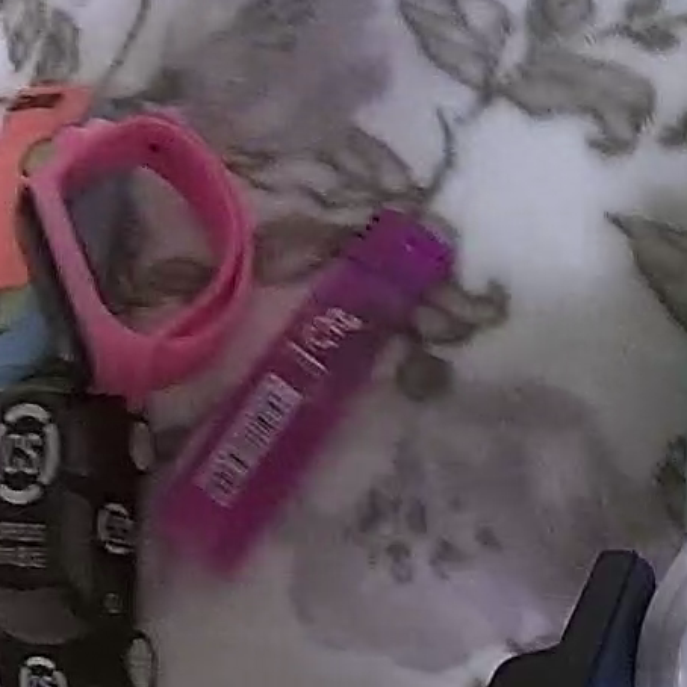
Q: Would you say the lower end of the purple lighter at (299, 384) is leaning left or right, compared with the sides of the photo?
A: Left
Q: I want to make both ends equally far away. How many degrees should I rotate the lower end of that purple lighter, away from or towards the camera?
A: Turn it away from the camera by 5°
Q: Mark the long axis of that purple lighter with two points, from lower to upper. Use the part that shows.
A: (189, 553) and (421, 222)
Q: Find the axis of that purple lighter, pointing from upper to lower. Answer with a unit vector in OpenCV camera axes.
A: [-0.60, 0.79, -0.14]
